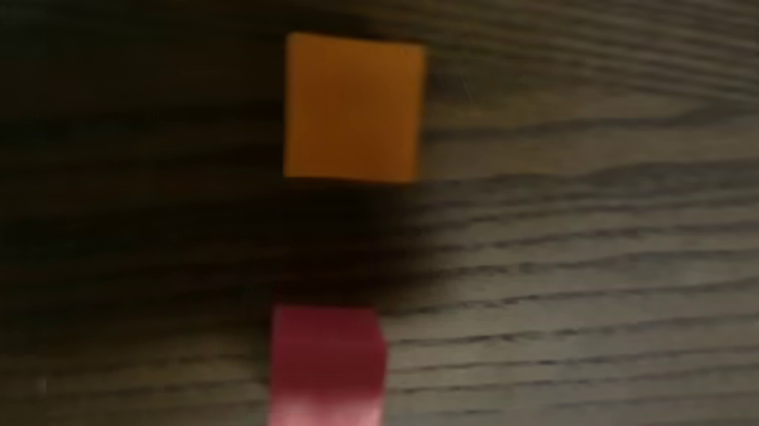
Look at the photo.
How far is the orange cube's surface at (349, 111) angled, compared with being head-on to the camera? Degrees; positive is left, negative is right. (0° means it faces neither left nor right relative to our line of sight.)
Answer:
-5
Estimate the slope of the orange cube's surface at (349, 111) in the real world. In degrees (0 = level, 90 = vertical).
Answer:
2°
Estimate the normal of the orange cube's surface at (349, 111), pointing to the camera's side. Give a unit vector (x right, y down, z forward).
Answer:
(0.14, 0.16, -0.98)
